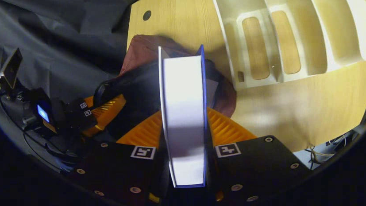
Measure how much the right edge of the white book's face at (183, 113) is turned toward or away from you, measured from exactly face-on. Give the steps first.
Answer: Normal (right, down, forward): [-0.03, 0.17, -0.98]
Result: 2° toward me
